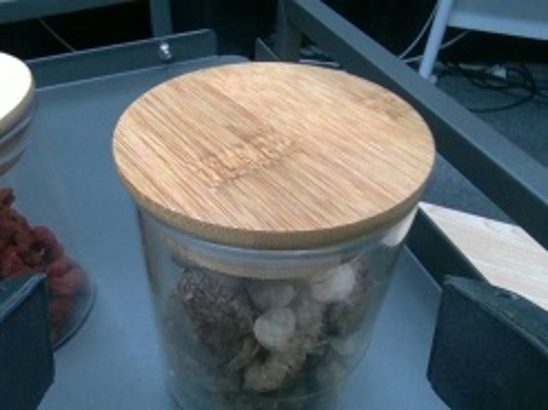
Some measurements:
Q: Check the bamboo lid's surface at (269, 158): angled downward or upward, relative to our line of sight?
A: upward
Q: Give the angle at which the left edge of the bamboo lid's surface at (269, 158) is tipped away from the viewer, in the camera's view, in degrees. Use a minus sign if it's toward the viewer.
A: -5
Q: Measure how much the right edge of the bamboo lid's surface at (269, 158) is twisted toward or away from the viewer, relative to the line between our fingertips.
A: 3° toward the viewer
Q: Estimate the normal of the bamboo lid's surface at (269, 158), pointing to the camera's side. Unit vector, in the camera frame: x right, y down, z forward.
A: [0.06, -0.77, -0.63]
